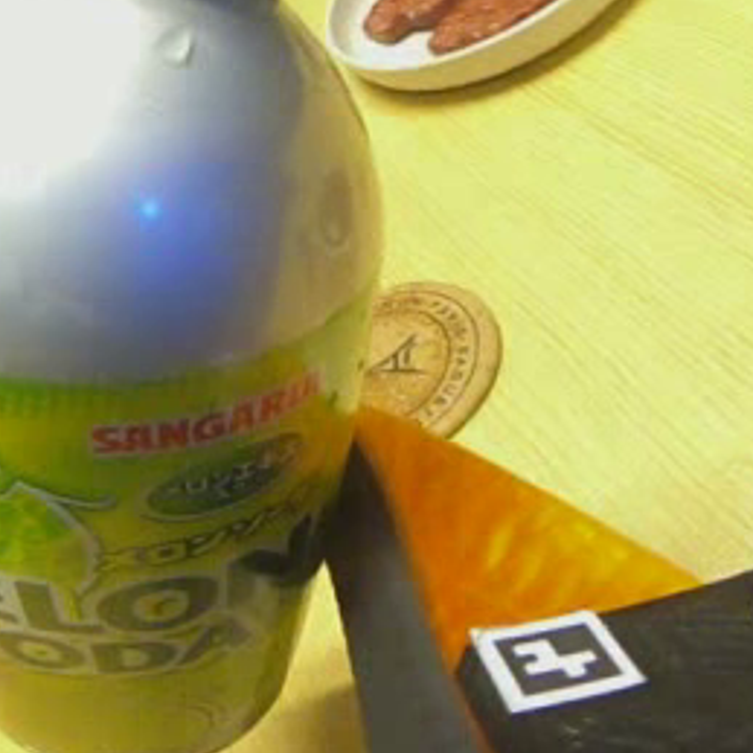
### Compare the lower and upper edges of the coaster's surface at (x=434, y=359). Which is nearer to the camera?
Lower.

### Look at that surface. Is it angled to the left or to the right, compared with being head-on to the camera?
Left.

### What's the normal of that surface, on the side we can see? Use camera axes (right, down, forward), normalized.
(-0.48, -0.49, -0.73)

